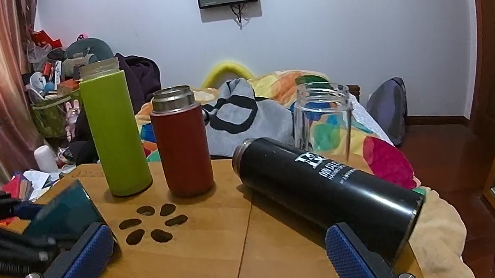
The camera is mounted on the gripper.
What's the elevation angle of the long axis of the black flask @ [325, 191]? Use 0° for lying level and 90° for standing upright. 1 degree
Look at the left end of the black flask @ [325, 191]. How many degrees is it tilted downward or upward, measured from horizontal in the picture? Upward by 25 degrees
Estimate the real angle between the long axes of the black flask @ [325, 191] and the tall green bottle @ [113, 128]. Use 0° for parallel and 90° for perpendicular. 89 degrees
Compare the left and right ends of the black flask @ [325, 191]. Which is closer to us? The right end
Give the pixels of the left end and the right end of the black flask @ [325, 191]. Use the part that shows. [235, 150] and [412, 232]
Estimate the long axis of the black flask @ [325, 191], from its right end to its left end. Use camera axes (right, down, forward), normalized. [-0.64, -0.23, 0.74]
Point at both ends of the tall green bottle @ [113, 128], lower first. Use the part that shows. [131, 196] and [99, 60]
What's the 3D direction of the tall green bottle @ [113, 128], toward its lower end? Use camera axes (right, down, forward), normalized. [0.07, 0.94, 0.34]
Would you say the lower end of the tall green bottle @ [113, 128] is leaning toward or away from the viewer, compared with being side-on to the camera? Away from the viewer
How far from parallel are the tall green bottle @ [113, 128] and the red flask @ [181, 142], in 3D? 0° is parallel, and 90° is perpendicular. 3 degrees
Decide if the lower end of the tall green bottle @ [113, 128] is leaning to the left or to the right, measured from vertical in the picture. To the right
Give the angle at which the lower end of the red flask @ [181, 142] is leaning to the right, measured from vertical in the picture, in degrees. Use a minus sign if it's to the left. 13
